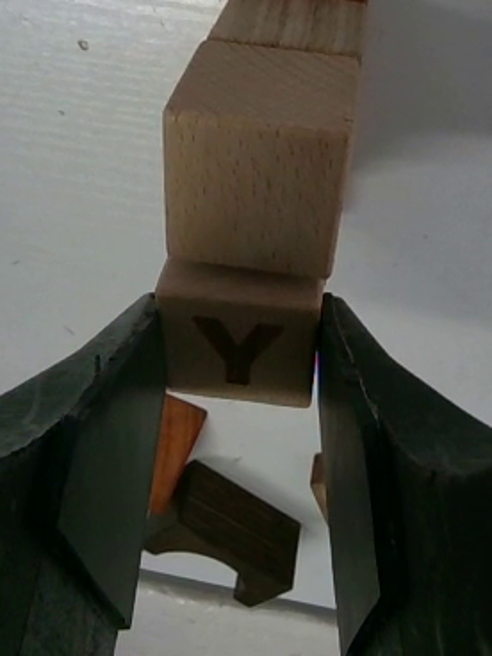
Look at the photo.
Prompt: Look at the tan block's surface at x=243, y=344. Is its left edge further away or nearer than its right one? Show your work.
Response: Normal (right, down, forward): [-0.13, 0.67, -0.73]
Result: further away

